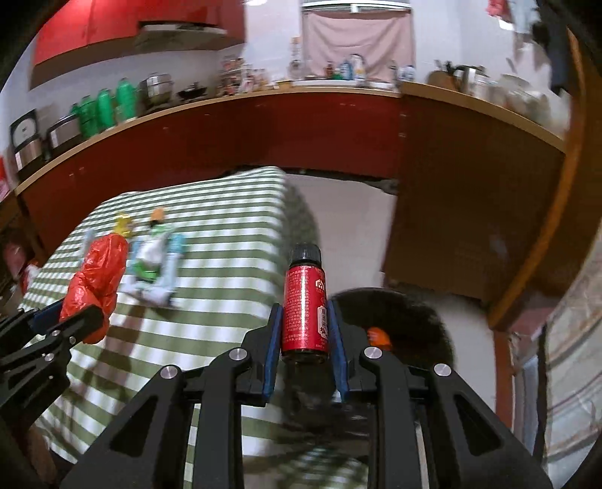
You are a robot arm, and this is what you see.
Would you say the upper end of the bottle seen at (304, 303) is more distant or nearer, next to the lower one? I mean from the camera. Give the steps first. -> Ends: upper (304, 243); lower (304, 363)
Axis, lower to upper (right, down, forward): [0.01, -0.67, 0.74]
Result: More distant
